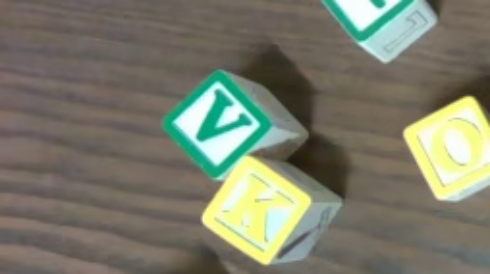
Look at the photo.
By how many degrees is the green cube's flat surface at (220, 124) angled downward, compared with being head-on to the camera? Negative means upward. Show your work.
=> Normal (right, down, forward): x=-0.47, y=-0.11, z=-0.88
Result: -8
